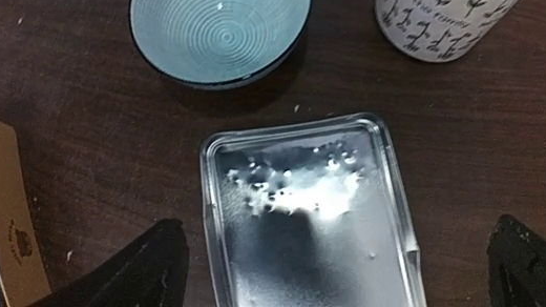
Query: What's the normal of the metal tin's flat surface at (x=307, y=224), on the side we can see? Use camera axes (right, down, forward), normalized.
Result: x=-0.04, y=-0.16, z=-0.99
